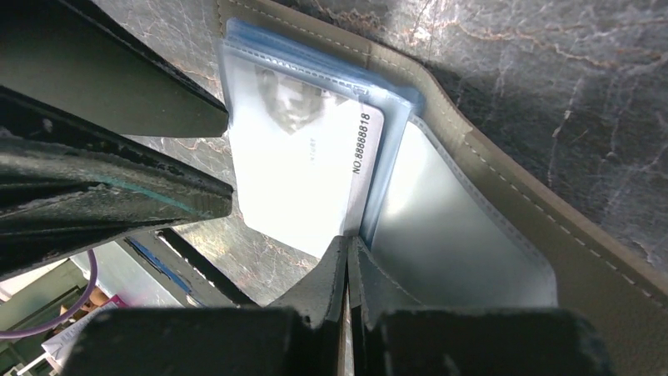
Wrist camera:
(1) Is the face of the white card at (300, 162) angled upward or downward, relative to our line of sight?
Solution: downward
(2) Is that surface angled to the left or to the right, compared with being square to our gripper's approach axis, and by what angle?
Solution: 28° to the left
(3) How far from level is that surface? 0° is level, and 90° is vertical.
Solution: 7°
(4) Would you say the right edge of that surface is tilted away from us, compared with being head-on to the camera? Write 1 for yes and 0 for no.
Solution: 0
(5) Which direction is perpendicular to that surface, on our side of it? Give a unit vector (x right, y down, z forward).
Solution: x=-0.50, y=0.59, z=-0.64
